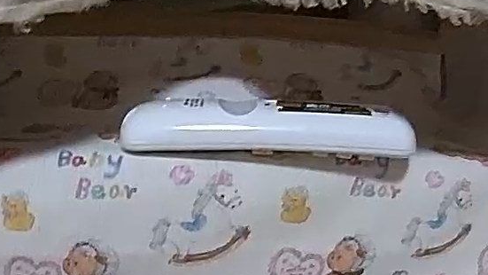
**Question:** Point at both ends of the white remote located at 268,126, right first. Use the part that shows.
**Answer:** 417,136 and 119,125

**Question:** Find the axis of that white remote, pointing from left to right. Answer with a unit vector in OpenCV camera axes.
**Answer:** [1.00, 0.02, 0.02]

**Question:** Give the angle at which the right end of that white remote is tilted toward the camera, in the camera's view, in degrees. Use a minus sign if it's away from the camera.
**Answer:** -4

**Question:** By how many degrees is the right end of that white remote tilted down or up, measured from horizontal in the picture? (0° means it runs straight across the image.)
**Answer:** Down by 2°.

